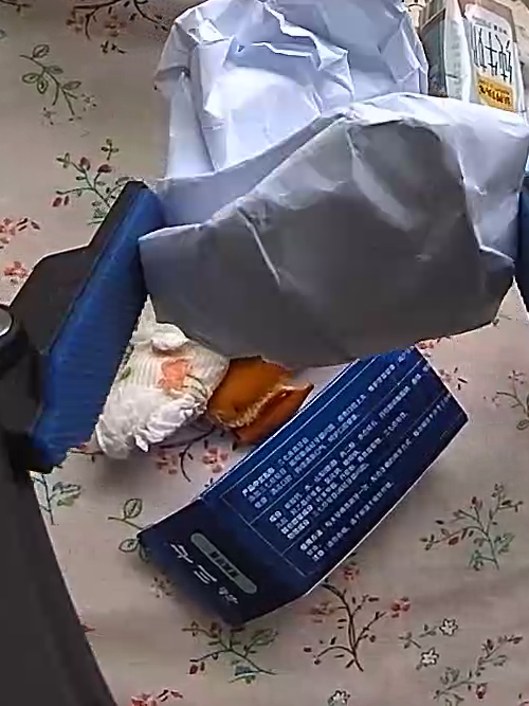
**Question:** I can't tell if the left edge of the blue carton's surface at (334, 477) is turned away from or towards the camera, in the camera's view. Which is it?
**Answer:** towards

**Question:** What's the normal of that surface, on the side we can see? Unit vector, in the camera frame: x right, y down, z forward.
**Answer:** (0.28, -0.16, -0.95)

